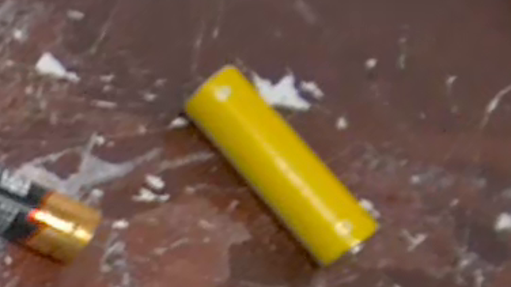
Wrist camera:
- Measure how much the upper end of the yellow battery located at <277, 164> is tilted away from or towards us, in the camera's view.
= Away from us by 6 deg
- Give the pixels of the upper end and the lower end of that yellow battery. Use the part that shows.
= <207, 80> and <350, 251>
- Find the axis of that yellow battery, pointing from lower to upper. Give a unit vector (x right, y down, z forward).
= x=-0.62, y=-0.77, z=0.12
